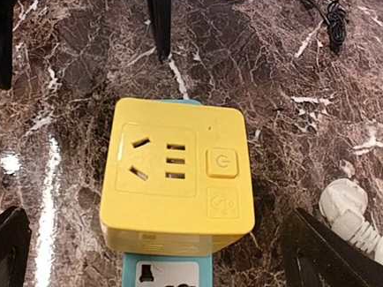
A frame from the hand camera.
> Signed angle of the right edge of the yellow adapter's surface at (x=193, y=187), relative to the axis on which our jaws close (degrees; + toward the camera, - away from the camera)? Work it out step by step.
Normal (right, down, forward): [0.11, -0.49, -0.86]
Line between the fingertips: [0.99, -0.02, 0.11]
Result: -2
